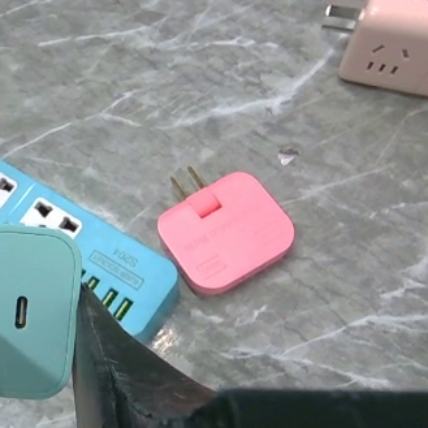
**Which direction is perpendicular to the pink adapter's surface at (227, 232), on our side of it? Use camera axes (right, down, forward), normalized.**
x=0.06, y=-0.42, z=-0.91

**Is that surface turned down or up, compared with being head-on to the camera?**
up

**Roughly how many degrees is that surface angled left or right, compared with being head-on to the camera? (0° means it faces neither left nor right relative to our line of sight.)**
right by 5°

